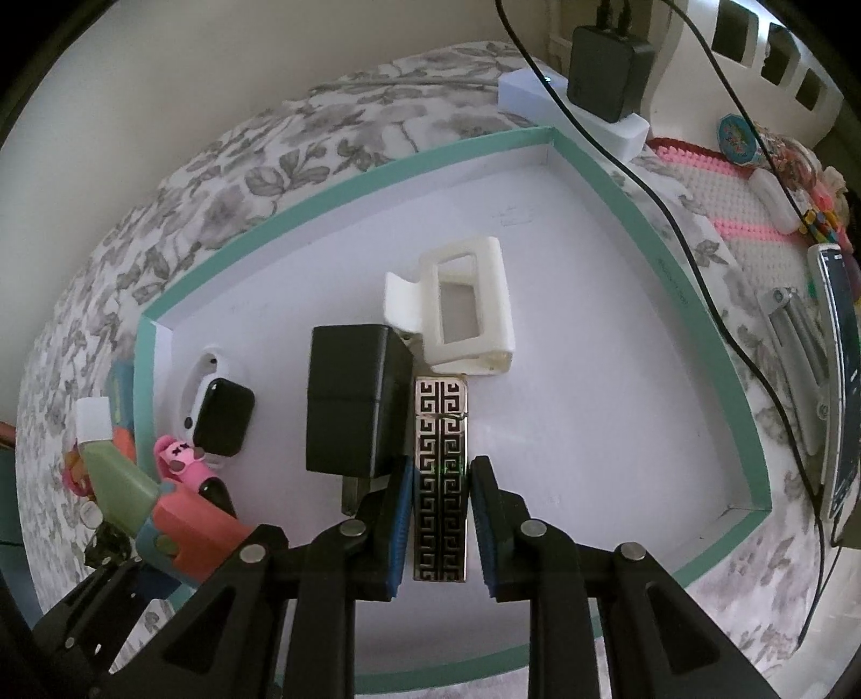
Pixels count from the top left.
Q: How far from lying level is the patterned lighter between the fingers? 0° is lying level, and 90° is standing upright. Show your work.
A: Ends: upper (442, 376); lower (439, 582)
Axis, lower to upper (right, down, forward): (0.02, -0.95, 0.30)
Up: (-0.16, -0.34, -0.93)
Result: 2 deg
